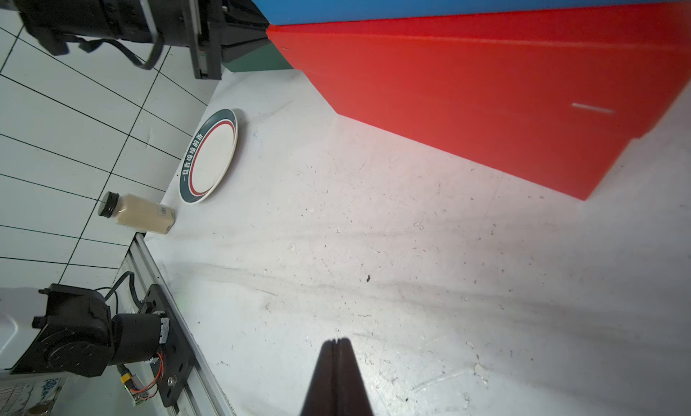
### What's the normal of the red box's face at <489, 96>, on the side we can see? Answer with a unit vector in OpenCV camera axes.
(-0.53, 0.85, 0.02)

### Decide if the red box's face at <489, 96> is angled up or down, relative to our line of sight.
Down.

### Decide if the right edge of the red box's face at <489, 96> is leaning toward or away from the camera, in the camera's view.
Toward.

